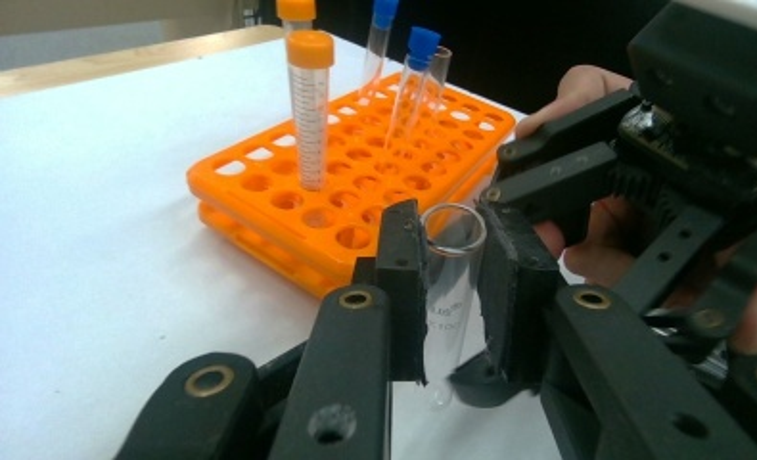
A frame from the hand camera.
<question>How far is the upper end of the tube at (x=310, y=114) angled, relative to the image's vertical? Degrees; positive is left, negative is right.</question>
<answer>1</answer>
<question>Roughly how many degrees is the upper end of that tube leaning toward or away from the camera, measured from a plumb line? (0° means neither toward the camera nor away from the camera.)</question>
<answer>2° toward</answer>
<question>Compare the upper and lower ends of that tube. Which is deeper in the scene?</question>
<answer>lower</answer>
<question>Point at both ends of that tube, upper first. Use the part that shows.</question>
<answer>(x=309, y=30) and (x=312, y=190)</answer>
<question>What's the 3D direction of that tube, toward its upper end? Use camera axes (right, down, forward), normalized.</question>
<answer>[0.09, -0.72, -0.69]</answer>
